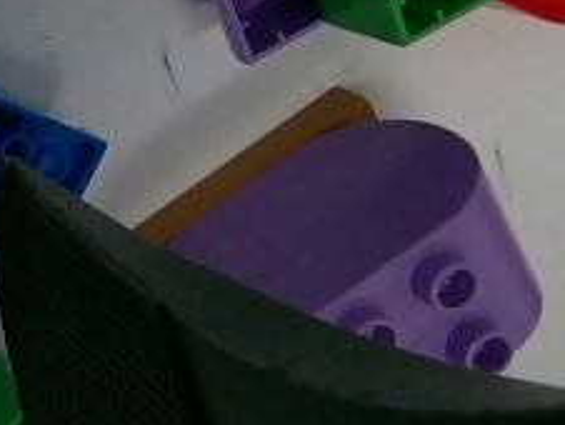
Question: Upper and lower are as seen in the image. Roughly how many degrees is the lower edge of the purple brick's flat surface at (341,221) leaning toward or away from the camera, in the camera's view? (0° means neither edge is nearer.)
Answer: Toward by 46 degrees.

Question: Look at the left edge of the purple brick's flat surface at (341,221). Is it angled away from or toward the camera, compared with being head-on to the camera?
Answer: Away.

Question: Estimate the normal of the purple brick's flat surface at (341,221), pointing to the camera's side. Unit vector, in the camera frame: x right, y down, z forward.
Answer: (-0.38, -0.68, -0.63)

